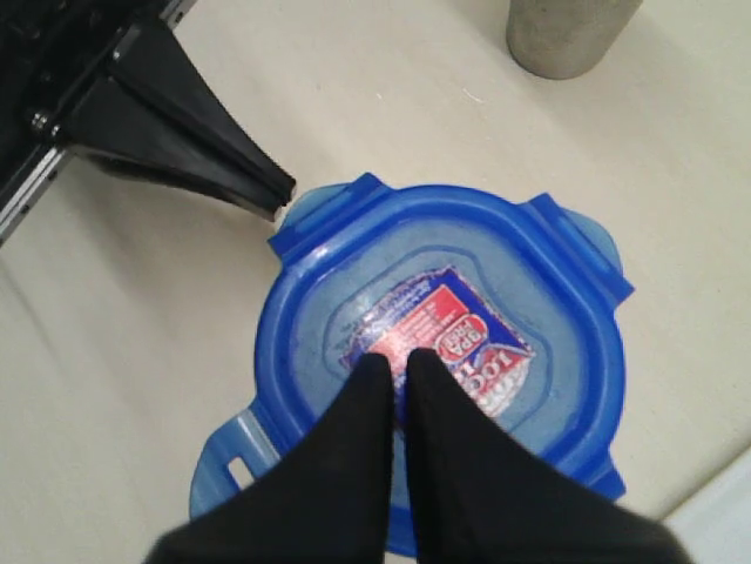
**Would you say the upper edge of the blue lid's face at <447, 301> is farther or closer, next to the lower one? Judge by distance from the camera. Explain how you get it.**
Normal (right, down, forward): (-0.01, -0.24, -0.97)
Result: Farther.

